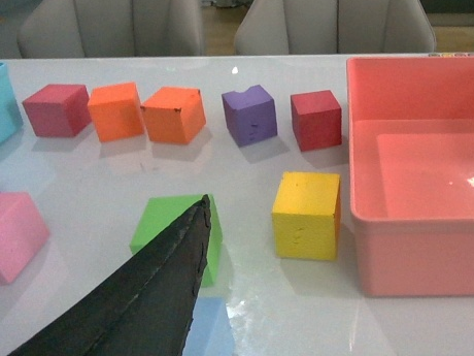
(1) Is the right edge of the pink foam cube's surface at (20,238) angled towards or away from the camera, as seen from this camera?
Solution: Away from the camera
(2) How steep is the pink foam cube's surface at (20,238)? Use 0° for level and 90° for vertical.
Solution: 89 deg
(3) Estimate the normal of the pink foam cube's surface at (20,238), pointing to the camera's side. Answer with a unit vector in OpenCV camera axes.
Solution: (0.98, 0.01, -0.21)
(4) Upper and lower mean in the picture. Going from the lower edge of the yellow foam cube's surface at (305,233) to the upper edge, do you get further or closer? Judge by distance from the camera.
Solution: Closer
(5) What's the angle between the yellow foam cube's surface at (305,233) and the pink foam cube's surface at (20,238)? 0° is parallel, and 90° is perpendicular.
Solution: 81 deg
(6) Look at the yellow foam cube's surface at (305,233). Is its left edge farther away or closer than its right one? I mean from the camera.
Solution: Farther away
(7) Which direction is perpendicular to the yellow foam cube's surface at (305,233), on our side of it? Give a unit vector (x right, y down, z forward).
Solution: (-0.32, 0.62, -0.72)
